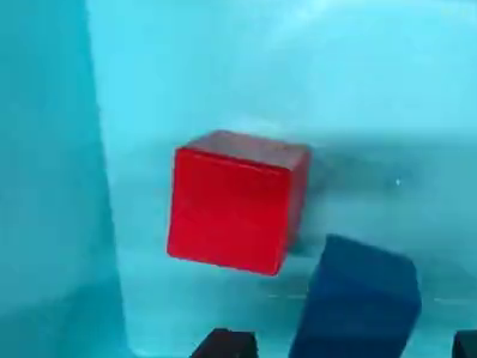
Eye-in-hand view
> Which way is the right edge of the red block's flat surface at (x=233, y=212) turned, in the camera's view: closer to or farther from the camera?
closer
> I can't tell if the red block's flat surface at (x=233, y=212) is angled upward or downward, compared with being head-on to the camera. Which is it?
down
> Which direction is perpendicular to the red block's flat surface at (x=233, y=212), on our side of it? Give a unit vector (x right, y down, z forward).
(-0.30, 0.25, -0.92)
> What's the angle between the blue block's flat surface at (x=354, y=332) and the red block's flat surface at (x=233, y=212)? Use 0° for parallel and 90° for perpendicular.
3°
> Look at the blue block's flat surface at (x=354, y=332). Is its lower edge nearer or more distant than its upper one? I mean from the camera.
more distant
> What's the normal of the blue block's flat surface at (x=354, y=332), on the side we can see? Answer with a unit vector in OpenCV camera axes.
(-0.27, 0.22, -0.94)
